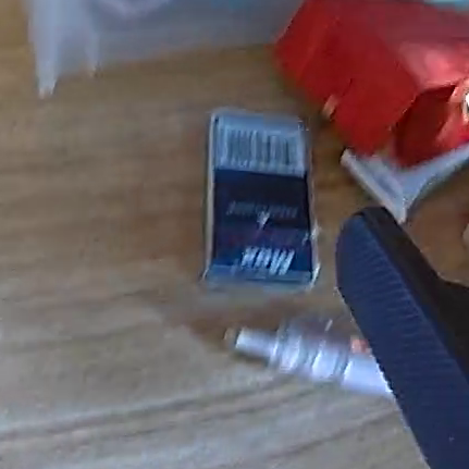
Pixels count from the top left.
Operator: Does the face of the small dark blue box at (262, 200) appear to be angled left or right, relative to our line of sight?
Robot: Right
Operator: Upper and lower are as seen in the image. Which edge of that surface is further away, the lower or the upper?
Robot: Upper
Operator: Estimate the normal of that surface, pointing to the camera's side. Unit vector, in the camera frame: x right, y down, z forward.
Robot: [0.22, -0.46, -0.86]
